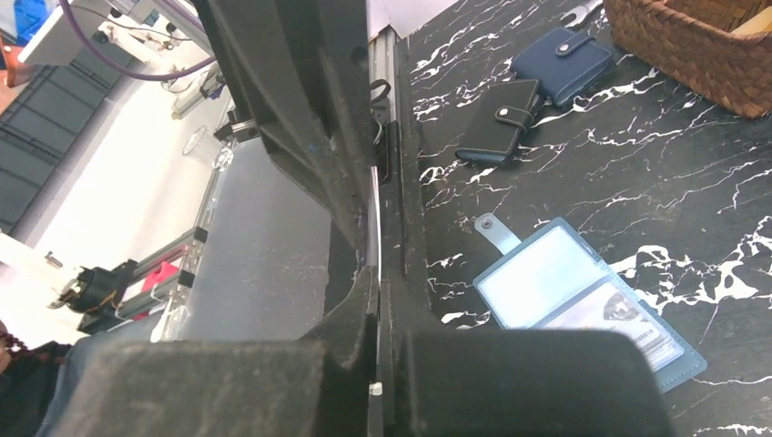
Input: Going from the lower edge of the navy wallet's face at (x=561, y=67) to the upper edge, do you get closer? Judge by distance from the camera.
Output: Nope.
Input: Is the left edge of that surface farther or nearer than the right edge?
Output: Farther.
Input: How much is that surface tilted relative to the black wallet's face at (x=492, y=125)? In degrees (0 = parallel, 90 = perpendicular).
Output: 3°.
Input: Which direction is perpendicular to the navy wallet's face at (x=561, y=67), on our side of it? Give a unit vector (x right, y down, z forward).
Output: x=-0.58, y=-0.46, z=-0.67
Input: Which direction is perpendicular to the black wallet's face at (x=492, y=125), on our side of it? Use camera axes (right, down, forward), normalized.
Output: x=-0.62, y=-0.43, z=-0.66
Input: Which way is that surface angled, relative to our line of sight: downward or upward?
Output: Up.
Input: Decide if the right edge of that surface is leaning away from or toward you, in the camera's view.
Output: Toward.
